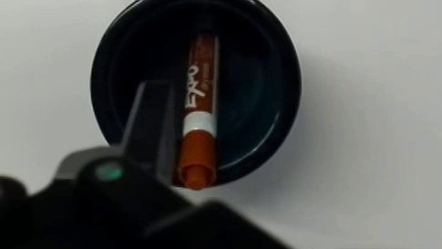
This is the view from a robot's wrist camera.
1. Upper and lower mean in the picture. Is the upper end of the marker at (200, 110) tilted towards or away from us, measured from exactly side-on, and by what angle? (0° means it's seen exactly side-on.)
away by 44 degrees
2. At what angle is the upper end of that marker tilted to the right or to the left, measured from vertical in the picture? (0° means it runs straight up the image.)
right by 3 degrees
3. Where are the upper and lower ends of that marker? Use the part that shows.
(205, 33) and (196, 190)
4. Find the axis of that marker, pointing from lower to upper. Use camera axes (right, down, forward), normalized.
(0.02, -0.74, 0.67)
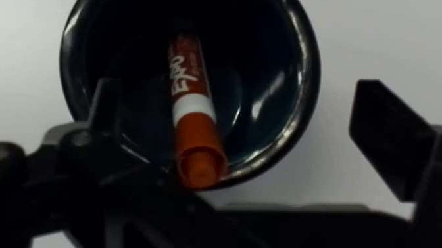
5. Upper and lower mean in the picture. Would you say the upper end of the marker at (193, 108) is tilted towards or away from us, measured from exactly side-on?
away
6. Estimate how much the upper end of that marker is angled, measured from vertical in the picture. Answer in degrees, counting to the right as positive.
-9
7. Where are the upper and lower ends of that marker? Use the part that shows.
(182, 32) and (205, 188)
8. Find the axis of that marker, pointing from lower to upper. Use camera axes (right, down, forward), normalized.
(-0.13, -0.60, 0.79)
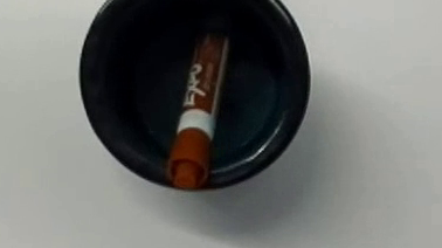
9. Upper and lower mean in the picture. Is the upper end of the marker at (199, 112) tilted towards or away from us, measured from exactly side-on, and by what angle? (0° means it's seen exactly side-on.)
away by 49 degrees
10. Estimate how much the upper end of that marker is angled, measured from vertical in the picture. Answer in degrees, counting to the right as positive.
10
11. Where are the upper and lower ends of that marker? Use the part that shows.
(213, 33) and (185, 190)
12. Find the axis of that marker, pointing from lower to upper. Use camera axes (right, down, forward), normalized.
(0.11, -0.66, 0.74)
